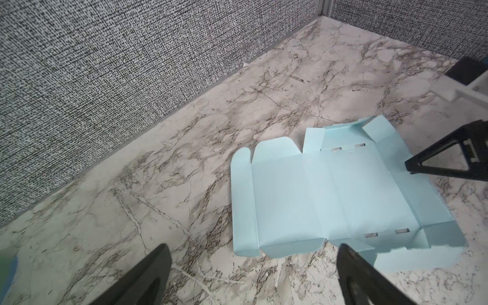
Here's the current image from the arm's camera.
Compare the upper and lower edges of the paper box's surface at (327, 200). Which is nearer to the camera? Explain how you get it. Normal (right, down, forward): x=-0.16, y=-0.53, z=-0.83
Result: Lower
